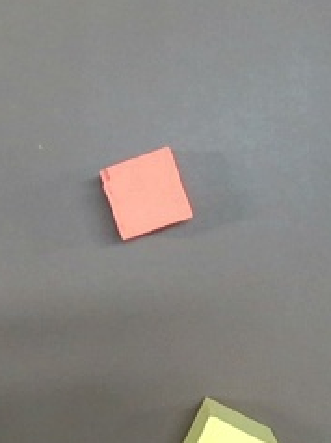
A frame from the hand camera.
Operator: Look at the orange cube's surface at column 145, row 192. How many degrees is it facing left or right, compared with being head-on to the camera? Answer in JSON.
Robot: {"direction": "left", "degrees": 2}
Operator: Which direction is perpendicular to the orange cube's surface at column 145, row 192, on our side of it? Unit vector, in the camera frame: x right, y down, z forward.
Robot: x=0.00, y=0.02, z=-1.00
